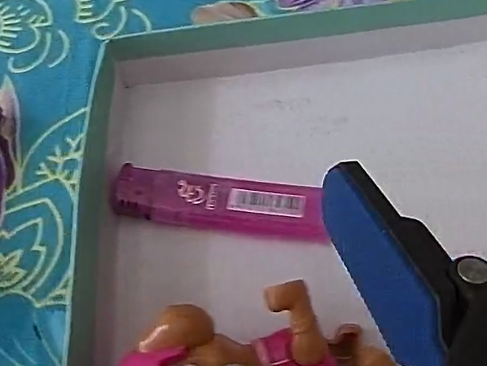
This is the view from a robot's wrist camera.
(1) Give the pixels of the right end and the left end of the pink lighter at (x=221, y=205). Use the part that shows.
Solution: (x=332, y=215) and (x=110, y=191)
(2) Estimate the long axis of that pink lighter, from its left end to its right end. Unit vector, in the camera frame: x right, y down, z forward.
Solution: (0.99, 0.11, -0.06)
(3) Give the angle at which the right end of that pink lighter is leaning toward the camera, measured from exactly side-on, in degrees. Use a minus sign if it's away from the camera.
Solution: 6
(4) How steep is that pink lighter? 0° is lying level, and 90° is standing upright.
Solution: 2 degrees
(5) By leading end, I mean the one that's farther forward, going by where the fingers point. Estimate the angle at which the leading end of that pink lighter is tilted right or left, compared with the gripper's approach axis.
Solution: 71 degrees left
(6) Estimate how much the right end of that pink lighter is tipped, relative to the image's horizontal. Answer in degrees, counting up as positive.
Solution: -6
